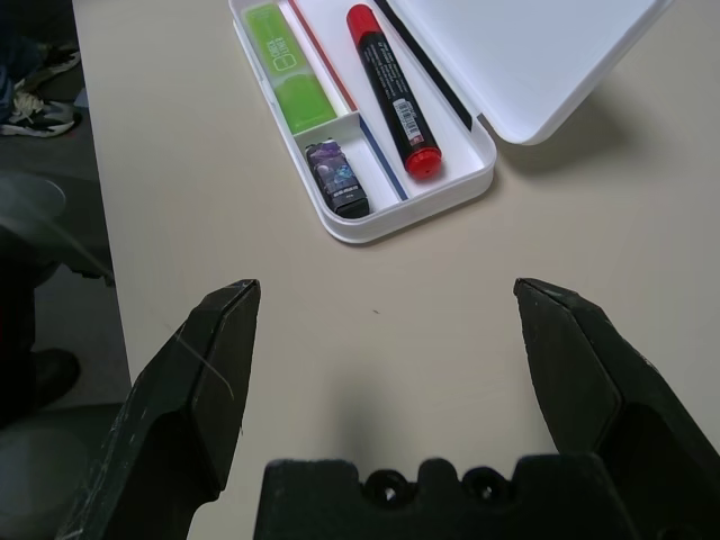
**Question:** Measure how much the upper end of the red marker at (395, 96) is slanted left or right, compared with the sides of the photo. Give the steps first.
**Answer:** Ends: upper (355, 5); lower (430, 178)
Result: 23 deg left

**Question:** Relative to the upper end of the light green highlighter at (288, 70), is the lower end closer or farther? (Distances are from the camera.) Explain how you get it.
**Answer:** Ends: lower (318, 127); upper (254, 6)
Axis, upper to lower (right, down, forward): x=0.39, y=0.81, z=-0.43
Result: closer

